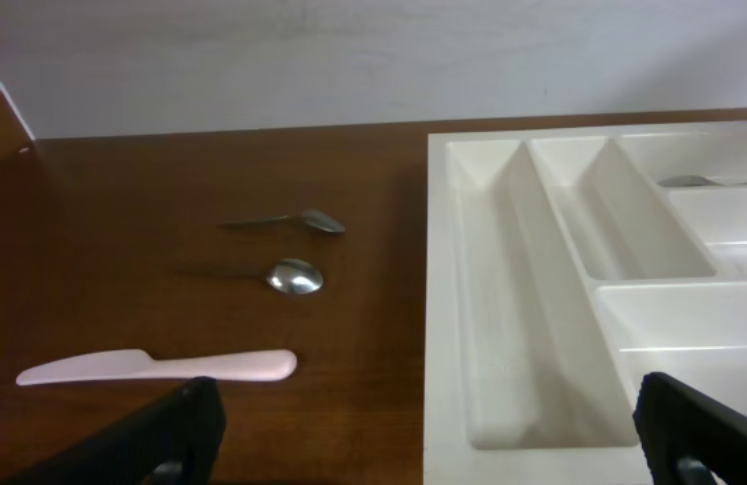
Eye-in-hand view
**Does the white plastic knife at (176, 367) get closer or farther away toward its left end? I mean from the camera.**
farther away

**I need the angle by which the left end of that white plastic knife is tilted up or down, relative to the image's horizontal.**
0°

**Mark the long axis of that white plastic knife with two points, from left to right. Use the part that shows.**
(20, 368) and (295, 367)

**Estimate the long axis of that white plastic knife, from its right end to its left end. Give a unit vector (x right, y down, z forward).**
[-0.98, 0.02, 0.19]

